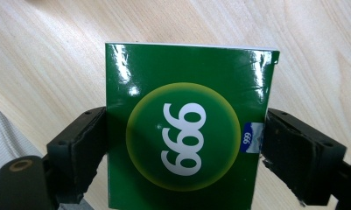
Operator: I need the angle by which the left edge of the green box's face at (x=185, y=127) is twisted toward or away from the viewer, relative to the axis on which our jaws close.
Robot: 4° away from the viewer.
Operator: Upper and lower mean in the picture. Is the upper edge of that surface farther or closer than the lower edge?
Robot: Closer.
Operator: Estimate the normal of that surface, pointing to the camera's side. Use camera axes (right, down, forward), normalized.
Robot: (-0.02, 0.22, -0.98)
